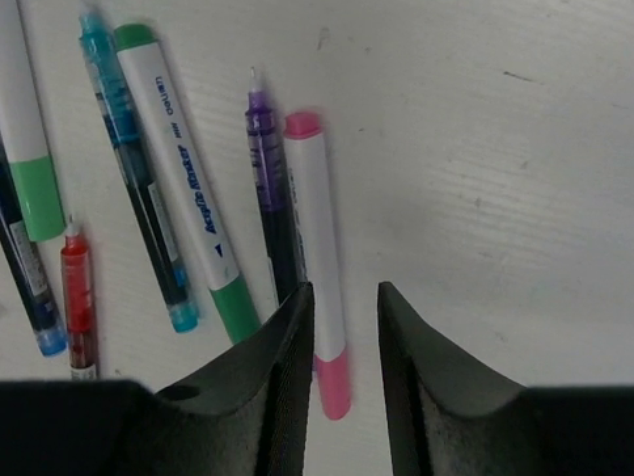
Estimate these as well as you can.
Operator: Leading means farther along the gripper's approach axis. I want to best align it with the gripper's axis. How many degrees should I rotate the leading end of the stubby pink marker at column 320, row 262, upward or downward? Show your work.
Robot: Ends: upper column 301, row 111; lower column 339, row 418
Axis, lower to upper (right, down, forward): x=-0.11, y=-0.92, z=-0.38
Fingers: x=0.04, y=-0.79, z=0.61
Result: turn it 60 deg down
